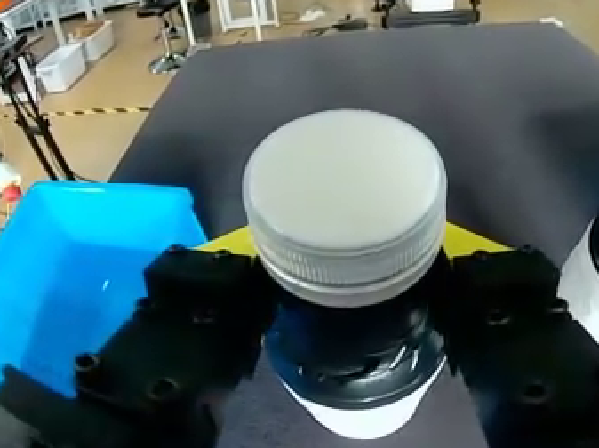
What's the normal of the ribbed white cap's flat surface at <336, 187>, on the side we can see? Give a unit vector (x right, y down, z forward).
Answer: (-0.13, -0.48, -0.87)
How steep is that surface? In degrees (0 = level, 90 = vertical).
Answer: 10°
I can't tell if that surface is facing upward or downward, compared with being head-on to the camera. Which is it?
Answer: upward
